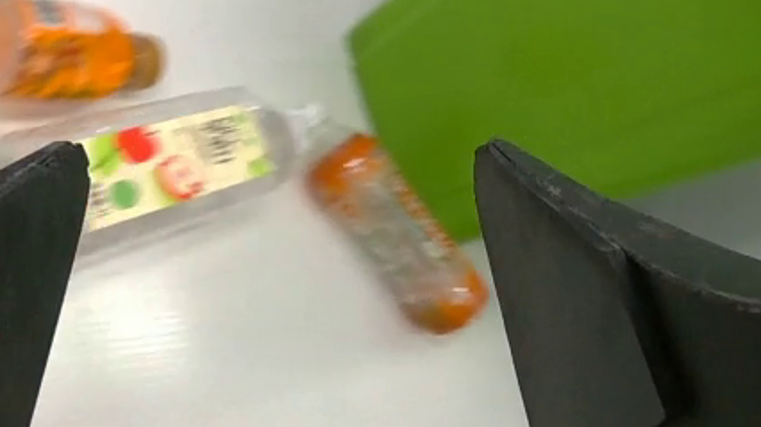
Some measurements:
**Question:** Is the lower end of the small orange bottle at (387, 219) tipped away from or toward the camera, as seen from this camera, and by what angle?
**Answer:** 14 deg away from the camera.

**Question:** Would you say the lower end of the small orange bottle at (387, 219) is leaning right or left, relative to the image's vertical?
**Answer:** Right.

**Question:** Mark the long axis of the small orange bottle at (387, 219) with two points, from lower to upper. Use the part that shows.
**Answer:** (466, 323) and (313, 122)

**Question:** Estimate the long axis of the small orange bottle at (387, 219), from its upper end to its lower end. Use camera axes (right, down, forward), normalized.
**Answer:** x=0.59, y=0.77, z=0.22

